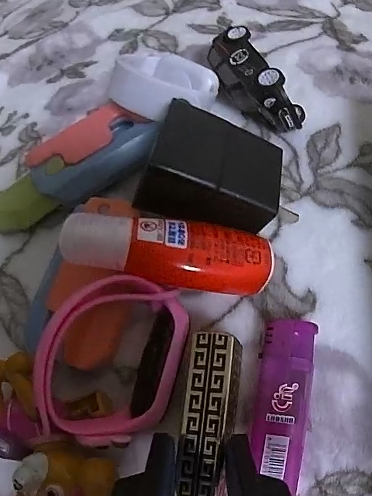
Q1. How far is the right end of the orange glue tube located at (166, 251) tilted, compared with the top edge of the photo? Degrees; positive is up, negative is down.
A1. -10

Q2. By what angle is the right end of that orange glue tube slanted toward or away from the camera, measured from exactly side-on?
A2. 5 deg away from the camera

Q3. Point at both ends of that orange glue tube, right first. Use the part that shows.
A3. (271, 273) and (59, 234)

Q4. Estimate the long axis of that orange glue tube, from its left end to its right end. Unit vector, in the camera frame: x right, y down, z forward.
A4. [0.97, 0.19, 0.12]

